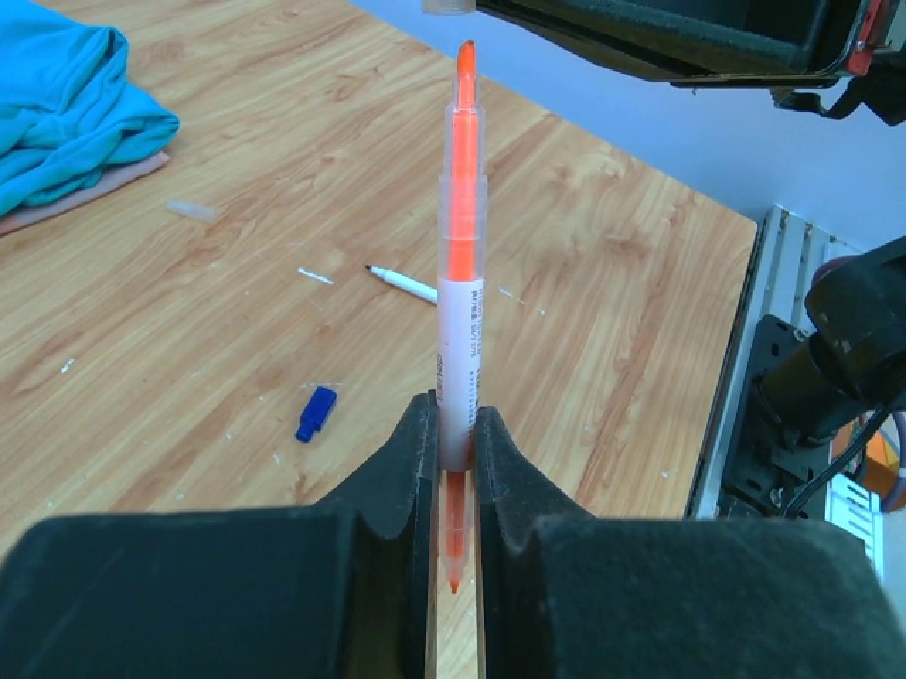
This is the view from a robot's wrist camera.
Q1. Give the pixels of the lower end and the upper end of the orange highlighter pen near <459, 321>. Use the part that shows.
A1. <454, 592> and <465, 41>

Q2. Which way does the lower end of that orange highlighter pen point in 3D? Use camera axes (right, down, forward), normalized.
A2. (-0.02, 0.93, 0.36)

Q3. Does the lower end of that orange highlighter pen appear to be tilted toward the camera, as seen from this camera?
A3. nope

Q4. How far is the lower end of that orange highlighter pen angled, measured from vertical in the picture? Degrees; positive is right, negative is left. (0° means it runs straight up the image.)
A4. -1

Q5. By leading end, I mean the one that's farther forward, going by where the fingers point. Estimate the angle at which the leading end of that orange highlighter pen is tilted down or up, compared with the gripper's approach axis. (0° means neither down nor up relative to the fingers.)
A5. 62 degrees up

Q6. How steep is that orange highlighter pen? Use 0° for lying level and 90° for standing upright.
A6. 57 degrees

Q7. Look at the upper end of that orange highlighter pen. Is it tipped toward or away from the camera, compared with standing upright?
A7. away from the camera

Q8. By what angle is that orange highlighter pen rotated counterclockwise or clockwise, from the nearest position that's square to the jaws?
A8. 0 degrees

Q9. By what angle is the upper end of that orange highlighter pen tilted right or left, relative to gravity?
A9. 24 degrees left

